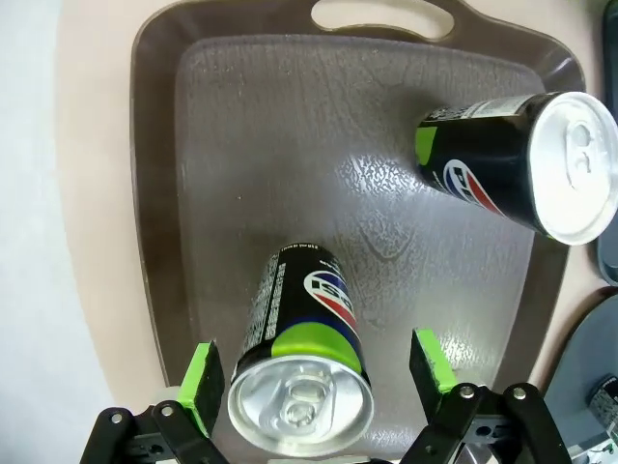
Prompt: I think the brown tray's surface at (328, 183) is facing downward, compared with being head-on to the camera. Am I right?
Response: Yes.

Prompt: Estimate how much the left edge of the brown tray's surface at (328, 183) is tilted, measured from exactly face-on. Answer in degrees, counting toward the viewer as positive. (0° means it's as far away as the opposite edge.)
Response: 4

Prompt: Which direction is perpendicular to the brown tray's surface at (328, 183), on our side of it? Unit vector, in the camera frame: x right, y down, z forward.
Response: x=0.01, y=0.28, z=-0.96

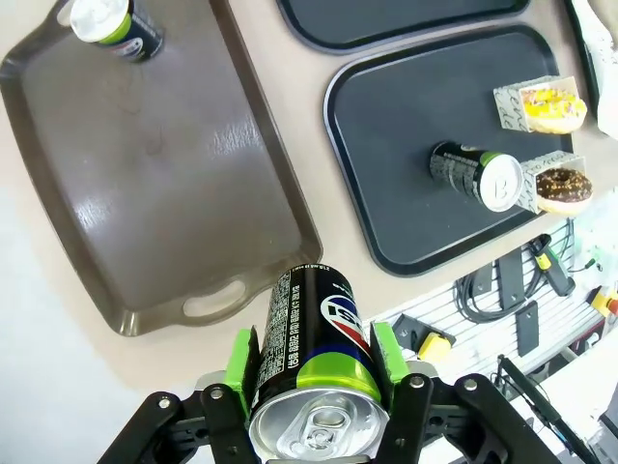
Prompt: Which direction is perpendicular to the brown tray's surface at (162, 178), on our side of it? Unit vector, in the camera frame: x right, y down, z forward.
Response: x=0.12, y=0.33, z=-0.94

